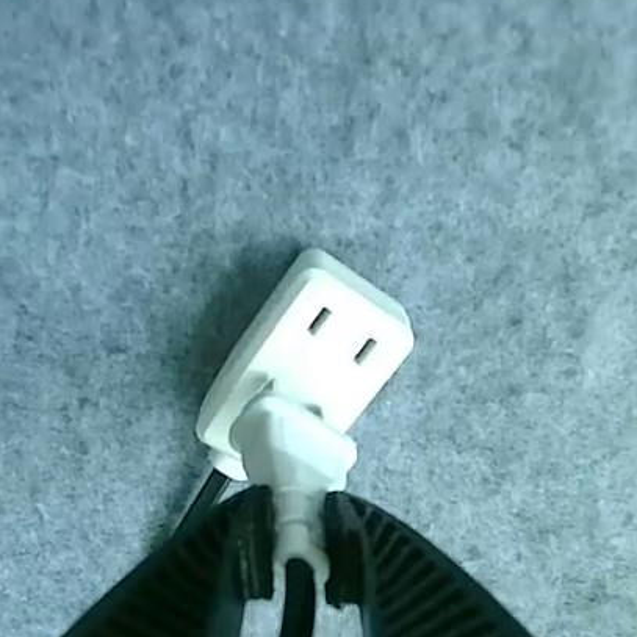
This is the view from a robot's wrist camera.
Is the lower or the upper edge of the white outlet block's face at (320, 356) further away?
The lower edge.
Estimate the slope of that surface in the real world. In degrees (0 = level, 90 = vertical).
1°.
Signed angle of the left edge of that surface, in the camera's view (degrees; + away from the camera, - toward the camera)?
0
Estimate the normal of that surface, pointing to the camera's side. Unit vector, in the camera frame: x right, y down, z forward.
[0.00, 0.33, -0.95]
